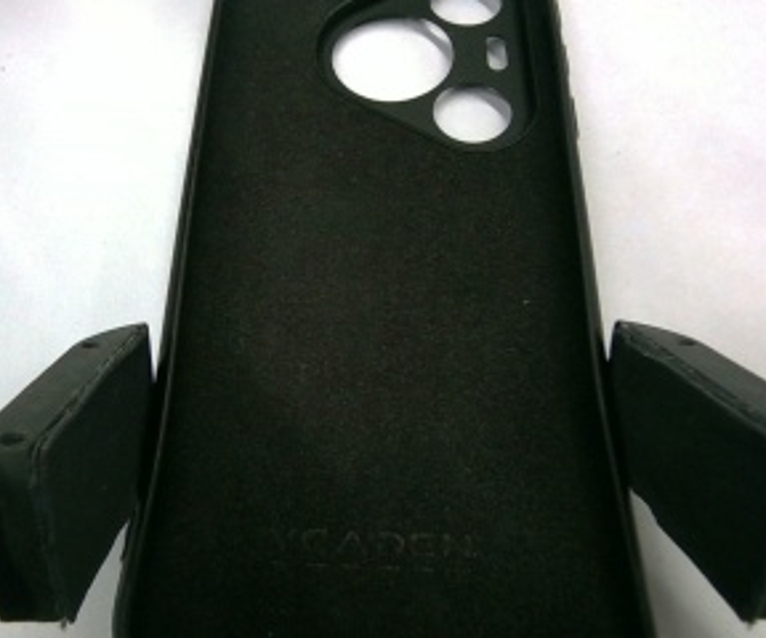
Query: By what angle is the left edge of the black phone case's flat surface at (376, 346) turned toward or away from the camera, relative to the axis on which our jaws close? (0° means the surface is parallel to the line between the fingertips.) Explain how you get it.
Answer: Normal (right, down, forward): [0.04, -0.44, -0.90]
Line between the fingertips: [0.99, 0.01, 0.10]
Result: 3° away from the camera
